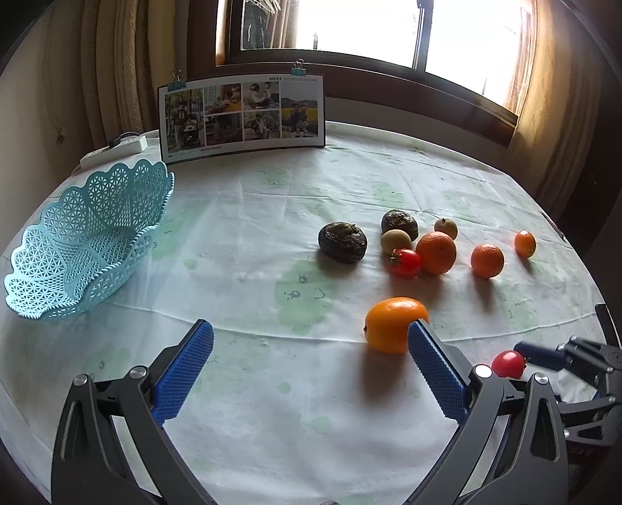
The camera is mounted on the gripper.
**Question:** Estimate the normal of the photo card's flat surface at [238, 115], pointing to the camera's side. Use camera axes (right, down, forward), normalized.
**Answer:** (0.32, 0.43, -0.84)

